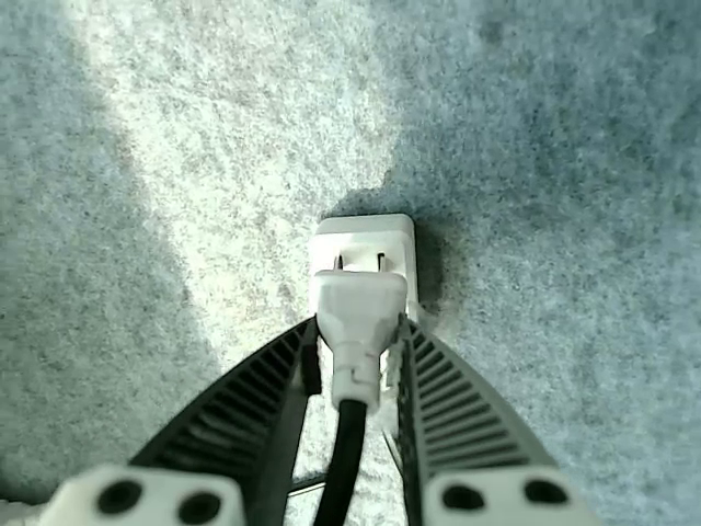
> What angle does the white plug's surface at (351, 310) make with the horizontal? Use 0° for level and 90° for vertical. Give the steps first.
Normal (right, down, forward): x=-0.13, y=-0.30, z=-0.94
Up: x=-0.16, y=0.37, z=-0.92
Result: 39 degrees
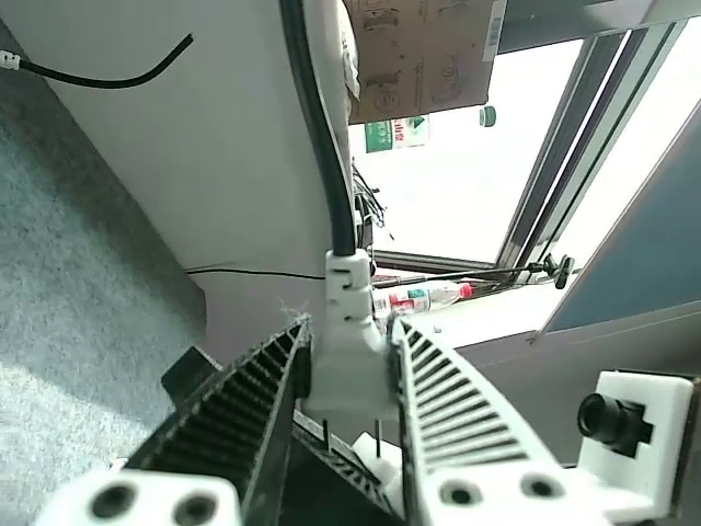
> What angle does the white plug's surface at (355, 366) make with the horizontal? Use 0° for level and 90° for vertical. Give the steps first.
Normal (right, down, forward): x=-0.12, y=-0.11, z=-0.99
Up: x=0.97, y=-0.23, z=0.04
Result: 82 degrees
